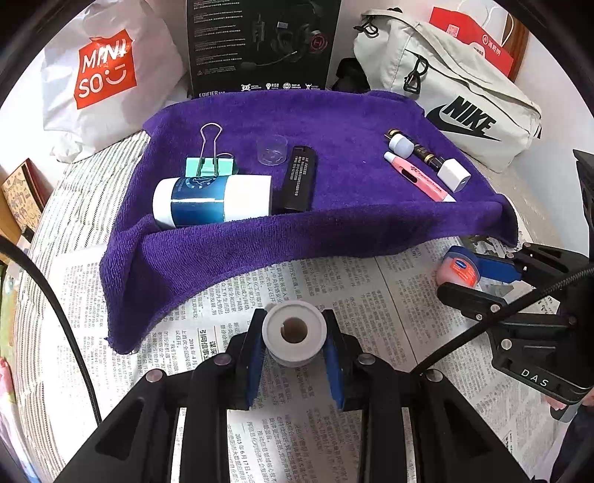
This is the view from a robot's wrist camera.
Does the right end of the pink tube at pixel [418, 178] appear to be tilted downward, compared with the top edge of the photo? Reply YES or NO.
YES
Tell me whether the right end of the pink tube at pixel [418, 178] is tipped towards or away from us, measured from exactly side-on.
towards us
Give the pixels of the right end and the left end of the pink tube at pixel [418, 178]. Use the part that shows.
[451, 205] and [384, 154]
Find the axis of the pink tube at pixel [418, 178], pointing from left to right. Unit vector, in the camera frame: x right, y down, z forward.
x=0.67, y=0.64, z=-0.37
